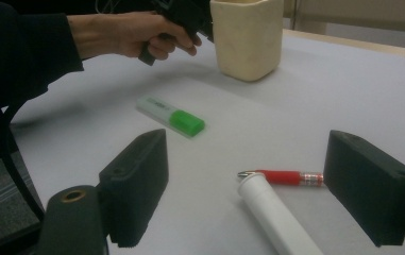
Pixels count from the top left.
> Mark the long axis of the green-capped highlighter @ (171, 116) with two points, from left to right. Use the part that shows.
(138, 99) and (201, 131)
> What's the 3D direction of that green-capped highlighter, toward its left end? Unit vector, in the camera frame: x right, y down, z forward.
x=-0.68, y=-0.33, z=0.66
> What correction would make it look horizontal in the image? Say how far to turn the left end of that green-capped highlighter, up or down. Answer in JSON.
{"turn": "down", "degrees": 27}
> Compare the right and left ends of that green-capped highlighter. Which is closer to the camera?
The right end.
